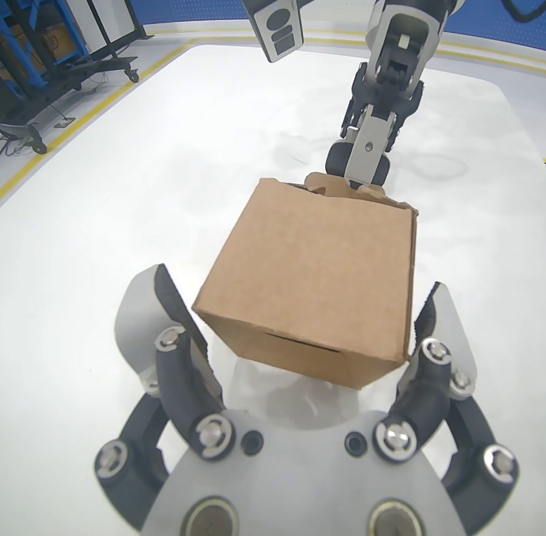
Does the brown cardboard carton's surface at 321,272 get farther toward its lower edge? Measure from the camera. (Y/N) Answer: N
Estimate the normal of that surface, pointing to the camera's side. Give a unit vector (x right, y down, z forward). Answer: [-0.08, -0.56, -0.82]
